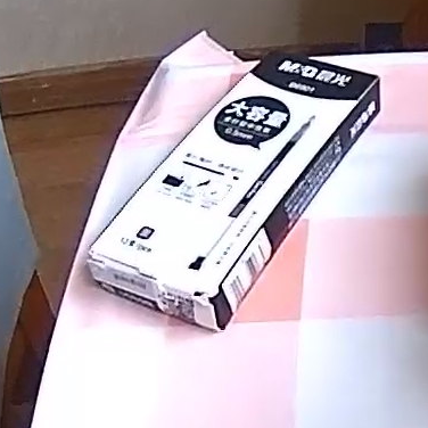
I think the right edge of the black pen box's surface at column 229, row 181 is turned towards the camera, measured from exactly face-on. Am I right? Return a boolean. true
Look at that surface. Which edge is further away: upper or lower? upper
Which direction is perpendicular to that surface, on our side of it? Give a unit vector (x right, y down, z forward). (-0.15, -0.73, -0.66)
